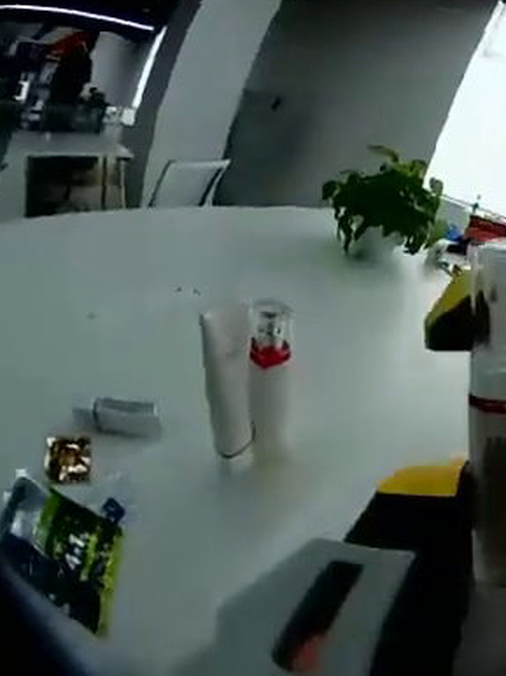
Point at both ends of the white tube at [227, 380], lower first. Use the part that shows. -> [236, 457] and [225, 302]
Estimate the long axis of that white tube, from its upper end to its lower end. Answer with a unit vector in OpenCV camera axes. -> x=-0.04, y=0.88, z=0.47
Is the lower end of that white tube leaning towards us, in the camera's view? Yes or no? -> No
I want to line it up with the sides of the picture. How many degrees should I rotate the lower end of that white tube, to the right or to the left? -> Turn it left by 4°
